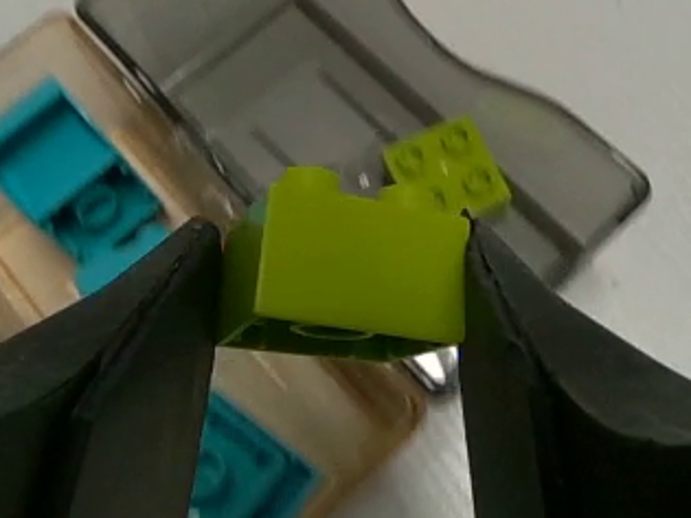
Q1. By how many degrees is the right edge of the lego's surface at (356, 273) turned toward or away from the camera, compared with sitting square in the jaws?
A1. away by 17°

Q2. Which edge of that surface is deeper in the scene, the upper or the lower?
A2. upper

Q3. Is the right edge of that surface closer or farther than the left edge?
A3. farther

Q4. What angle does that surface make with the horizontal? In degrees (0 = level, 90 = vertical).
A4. 21°

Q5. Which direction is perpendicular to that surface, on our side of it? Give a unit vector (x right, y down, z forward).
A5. x=0.26, y=-0.18, z=-0.95

